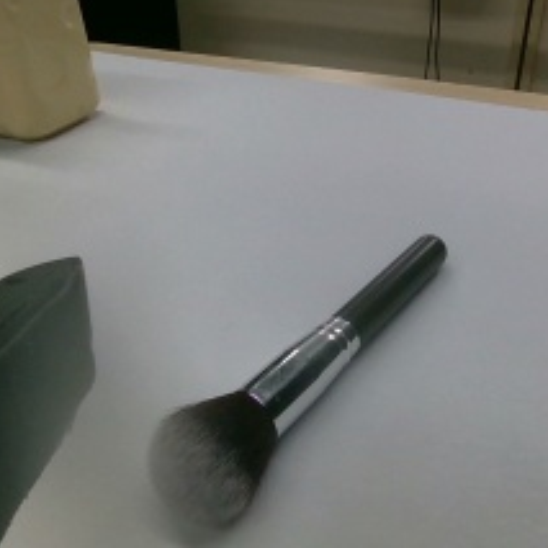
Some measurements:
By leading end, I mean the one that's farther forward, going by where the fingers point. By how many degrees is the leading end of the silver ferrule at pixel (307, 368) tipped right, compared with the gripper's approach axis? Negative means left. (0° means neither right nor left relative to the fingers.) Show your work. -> Ends: right (353, 327); left (259, 410)
Axis, left to right (right, down, forward): (0.67, -0.44, 0.60)
Fingers: (0.06, -0.37, 0.93)
Result: 40
